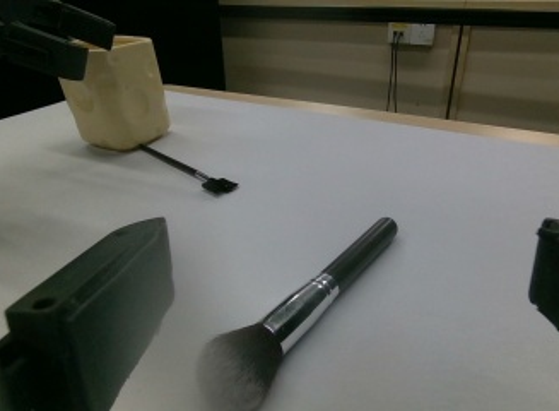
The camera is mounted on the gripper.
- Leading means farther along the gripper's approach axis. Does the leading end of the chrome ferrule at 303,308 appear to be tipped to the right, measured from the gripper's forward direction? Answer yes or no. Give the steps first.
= Ends: right 333,279; left 272,337
Axis, left to right (right, down, forward): (0.67, -0.41, 0.62)
Fingers: (0.09, -0.31, 0.95)
Result: Yes.
